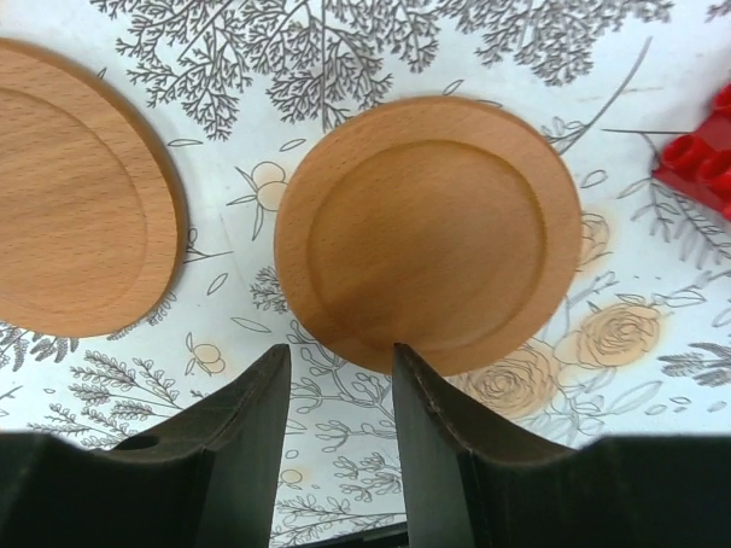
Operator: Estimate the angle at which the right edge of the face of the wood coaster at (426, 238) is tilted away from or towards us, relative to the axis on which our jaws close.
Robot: Towards by 4 degrees
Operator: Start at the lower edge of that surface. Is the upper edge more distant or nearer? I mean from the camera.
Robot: Nearer
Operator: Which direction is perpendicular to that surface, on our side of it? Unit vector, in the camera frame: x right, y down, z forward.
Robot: [-0.04, 0.44, -0.90]
